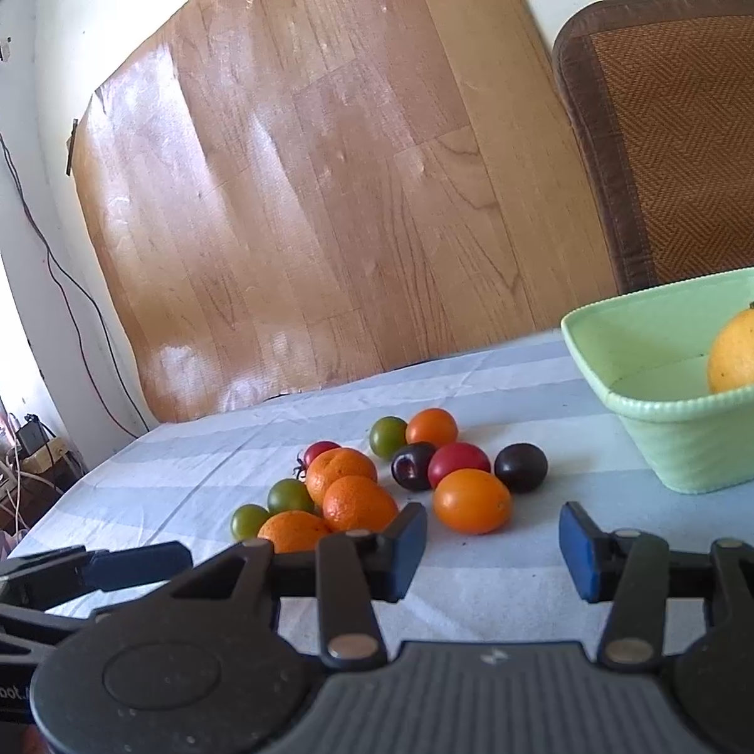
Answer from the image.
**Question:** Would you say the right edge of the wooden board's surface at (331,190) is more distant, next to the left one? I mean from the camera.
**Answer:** Nope

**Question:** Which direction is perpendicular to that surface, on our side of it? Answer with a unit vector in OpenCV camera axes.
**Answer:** x=-0.43, y=0.43, z=-0.80

